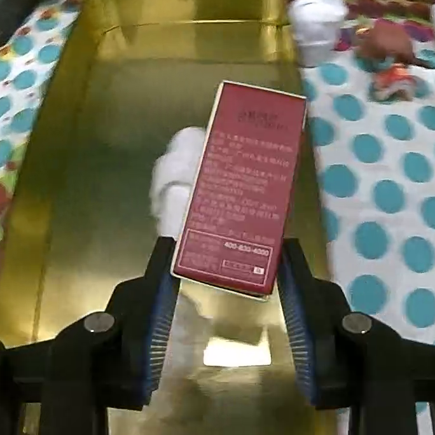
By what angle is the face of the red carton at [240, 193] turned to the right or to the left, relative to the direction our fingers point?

Left by 2°

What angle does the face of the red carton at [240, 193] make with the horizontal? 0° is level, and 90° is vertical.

12°

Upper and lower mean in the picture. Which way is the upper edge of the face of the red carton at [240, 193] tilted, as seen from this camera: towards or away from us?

Away

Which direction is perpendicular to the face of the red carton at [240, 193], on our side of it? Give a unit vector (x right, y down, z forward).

[-0.04, -0.19, -0.98]

